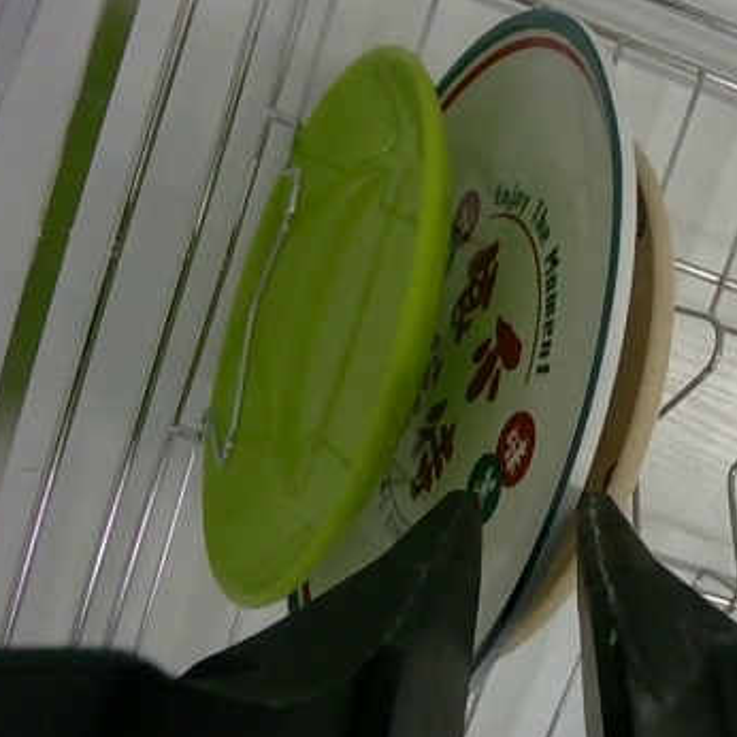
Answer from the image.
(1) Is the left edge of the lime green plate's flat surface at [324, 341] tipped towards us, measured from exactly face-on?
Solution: no
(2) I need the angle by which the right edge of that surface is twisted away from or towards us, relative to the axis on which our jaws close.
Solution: 49 degrees towards
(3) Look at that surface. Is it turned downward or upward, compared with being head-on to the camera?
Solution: up
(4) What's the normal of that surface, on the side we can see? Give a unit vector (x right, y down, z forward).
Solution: x=-0.87, y=-0.24, z=-0.43
